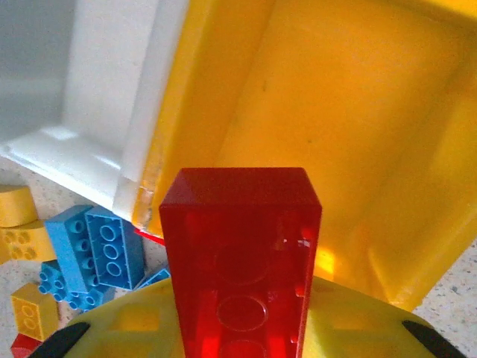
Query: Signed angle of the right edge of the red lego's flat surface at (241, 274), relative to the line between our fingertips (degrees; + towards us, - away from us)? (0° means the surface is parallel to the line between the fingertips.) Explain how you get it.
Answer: Normal (right, down, forward): x=-0.03, y=0.38, z=-0.93
Line between the fingertips: x=1.00, y=-0.01, z=-0.01
Result: 1
